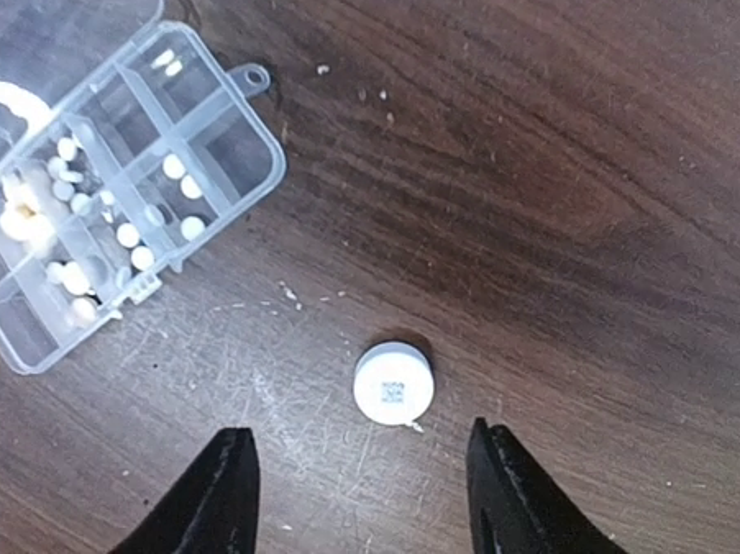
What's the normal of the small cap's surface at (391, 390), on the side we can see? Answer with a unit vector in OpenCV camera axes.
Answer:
x=-0.04, y=0.10, z=-0.99
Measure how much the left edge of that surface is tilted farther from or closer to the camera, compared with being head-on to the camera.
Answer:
0 deg
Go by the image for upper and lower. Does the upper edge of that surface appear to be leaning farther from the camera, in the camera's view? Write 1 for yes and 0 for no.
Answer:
0
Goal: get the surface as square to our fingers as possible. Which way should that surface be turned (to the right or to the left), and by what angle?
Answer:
turn it right by 4 deg
